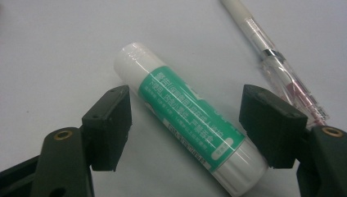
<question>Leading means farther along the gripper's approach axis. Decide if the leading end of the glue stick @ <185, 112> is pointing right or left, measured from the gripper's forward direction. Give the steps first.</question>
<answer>Ends: upper <123, 48>; lower <254, 184>
Axis, lower to upper (right, down, forward): x=-0.65, y=-0.67, z=0.35
Fingers: x=-0.01, y=-0.29, z=0.96
Result: left</answer>
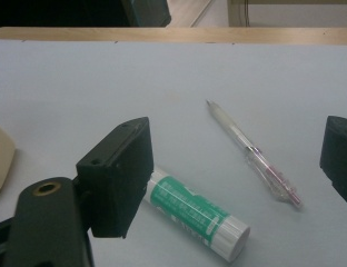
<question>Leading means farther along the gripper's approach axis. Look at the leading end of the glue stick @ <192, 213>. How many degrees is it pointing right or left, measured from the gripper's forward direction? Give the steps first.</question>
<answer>Ends: left <145, 180>; right <242, 247>
Axis, right to left (right, down, forward): x=-0.71, y=-0.37, z=0.60
Fingers: x=0.17, y=-0.29, z=0.94
Result: 56 degrees left</answer>
